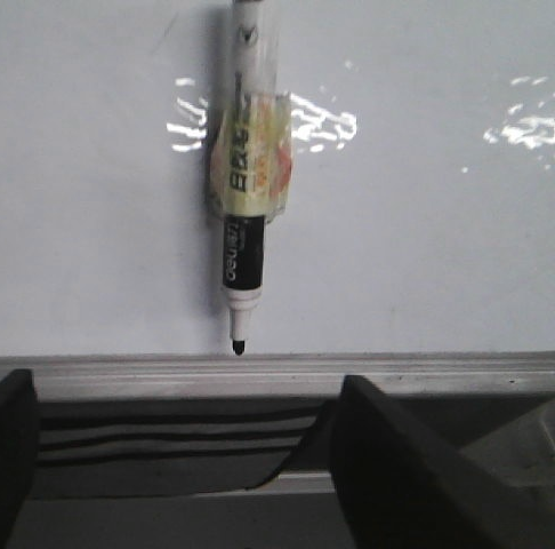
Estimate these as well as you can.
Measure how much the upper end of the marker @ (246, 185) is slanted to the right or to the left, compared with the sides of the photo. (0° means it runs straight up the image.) 3 deg to the right
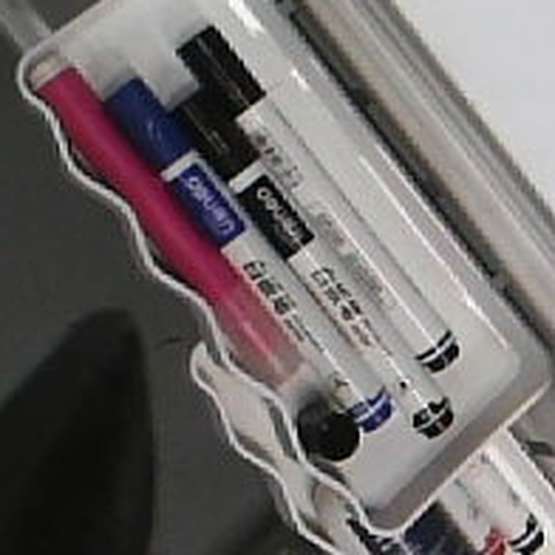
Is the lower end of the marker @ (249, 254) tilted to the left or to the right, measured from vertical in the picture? To the right
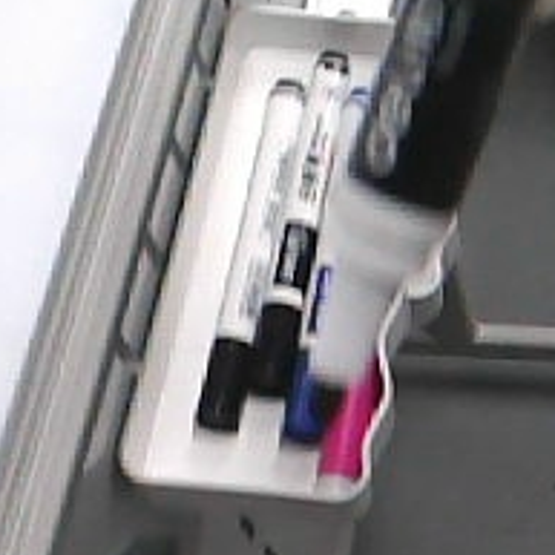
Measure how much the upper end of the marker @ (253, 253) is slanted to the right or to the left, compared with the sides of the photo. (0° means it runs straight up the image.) 13 deg to the right
